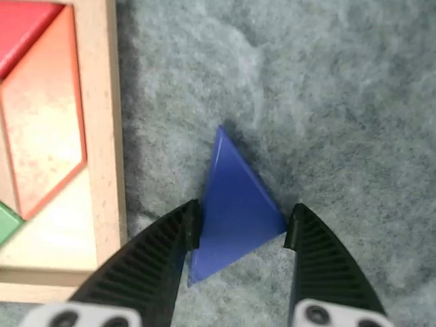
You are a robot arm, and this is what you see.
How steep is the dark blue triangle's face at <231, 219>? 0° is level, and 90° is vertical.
2°
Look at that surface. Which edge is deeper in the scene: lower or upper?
lower
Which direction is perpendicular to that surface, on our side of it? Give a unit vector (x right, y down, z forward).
(-0.03, 0.31, -0.95)
